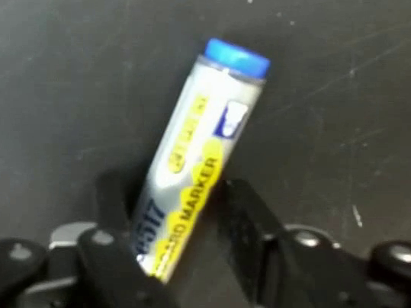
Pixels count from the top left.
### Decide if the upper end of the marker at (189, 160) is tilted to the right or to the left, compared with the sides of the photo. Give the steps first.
Ends: upper (240, 47); lower (140, 271)
Result: to the right

